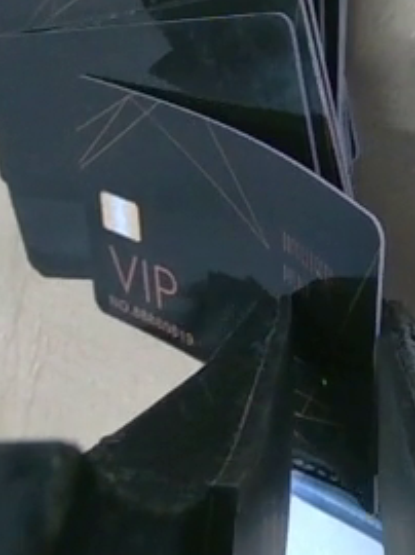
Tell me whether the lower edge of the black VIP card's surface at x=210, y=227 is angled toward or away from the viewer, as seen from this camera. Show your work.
Normal (right, down, forward): x=-0.75, y=0.28, z=-0.60
Result: Away
